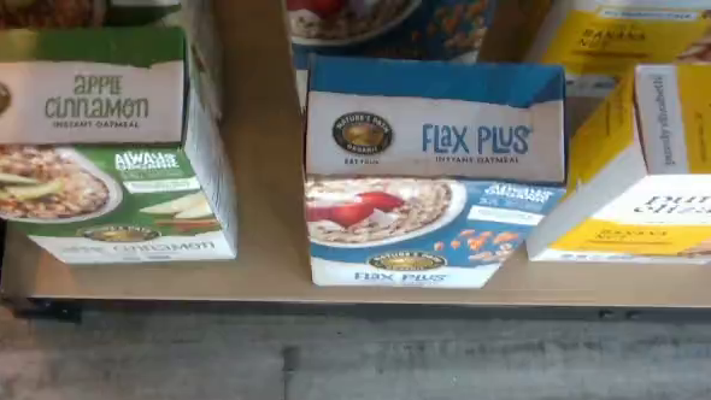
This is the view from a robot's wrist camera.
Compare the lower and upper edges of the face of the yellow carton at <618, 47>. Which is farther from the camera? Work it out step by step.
Normal (right, down, forward): [-0.05, 0.96, -0.27]
Result: Lower.
